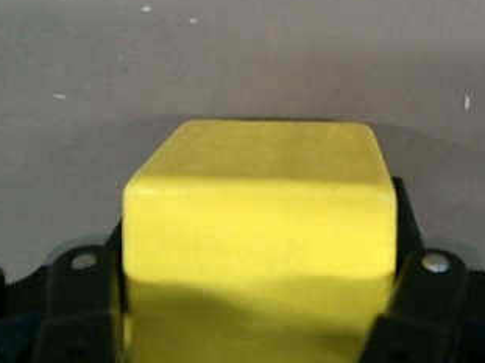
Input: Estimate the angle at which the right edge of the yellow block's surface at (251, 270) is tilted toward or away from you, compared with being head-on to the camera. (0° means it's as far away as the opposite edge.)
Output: Toward by 7 degrees
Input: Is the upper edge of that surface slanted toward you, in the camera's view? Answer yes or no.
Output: Yes
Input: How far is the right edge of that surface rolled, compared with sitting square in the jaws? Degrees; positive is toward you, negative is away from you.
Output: 1
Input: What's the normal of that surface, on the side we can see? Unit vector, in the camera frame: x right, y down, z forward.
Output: x=-0.13, y=0.33, z=-0.93
